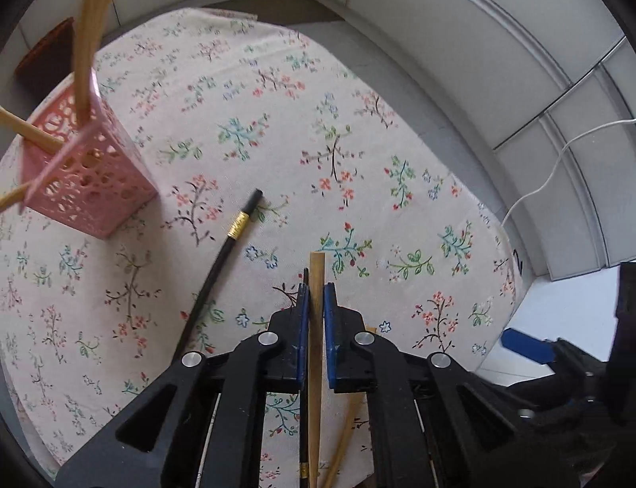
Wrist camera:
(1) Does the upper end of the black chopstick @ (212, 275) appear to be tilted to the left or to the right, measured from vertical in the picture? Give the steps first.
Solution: Ends: upper (259, 189); lower (174, 364)
Result: to the right
